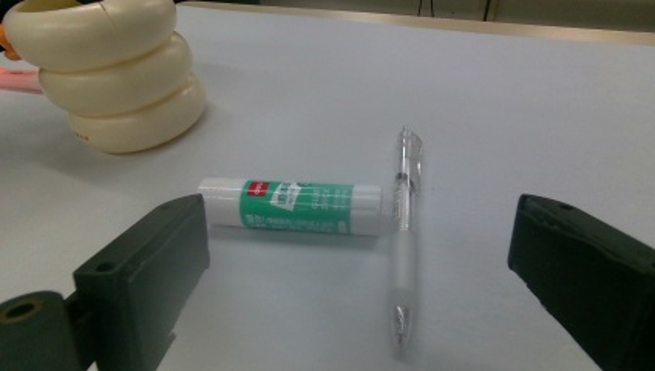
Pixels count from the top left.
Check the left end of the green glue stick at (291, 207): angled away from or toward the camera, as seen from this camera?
away from the camera

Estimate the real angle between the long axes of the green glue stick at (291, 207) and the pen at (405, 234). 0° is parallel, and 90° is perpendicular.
89°

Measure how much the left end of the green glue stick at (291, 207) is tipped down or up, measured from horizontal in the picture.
5° up

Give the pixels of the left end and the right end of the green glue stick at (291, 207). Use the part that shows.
(197, 198) and (380, 215)

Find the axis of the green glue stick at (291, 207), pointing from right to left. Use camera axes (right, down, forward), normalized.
(-0.98, -0.08, 0.19)

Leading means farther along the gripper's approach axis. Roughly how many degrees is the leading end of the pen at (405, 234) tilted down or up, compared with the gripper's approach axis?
27° up

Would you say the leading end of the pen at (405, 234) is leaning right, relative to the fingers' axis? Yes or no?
yes

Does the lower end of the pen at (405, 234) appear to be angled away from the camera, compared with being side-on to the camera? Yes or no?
no

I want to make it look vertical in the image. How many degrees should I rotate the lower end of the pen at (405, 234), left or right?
turn it 3° right

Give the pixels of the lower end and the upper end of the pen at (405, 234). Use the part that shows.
(400, 348) and (410, 127)

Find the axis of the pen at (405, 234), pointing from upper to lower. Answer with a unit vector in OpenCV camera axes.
(-0.20, 0.68, -0.71)

